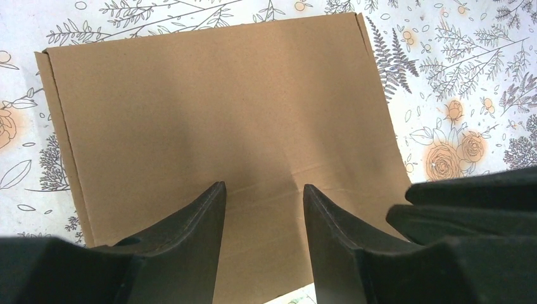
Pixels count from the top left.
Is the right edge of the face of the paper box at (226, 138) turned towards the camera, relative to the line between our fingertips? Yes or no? no
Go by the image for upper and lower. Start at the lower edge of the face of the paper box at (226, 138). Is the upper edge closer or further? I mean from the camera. further
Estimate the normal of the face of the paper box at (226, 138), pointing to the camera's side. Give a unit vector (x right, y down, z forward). x=0.26, y=-0.15, z=-0.95
